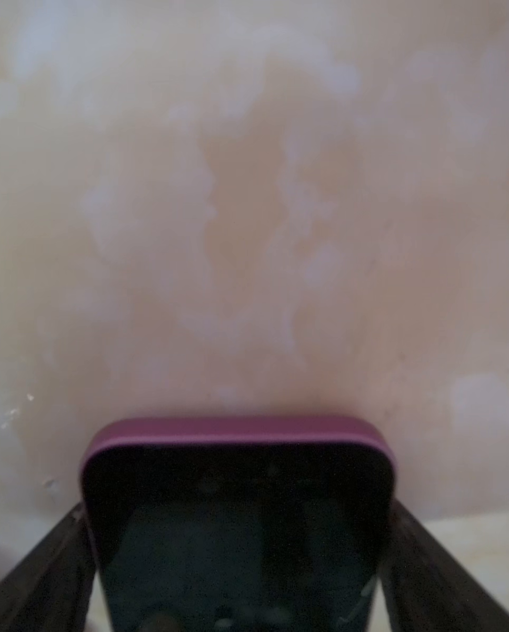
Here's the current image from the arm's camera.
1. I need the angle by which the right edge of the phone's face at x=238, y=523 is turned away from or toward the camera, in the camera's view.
1° away
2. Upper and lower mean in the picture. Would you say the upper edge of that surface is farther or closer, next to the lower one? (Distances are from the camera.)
closer
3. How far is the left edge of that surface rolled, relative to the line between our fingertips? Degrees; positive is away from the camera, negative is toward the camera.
1
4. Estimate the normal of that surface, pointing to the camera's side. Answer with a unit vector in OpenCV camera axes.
x=0.05, y=0.37, z=-0.93
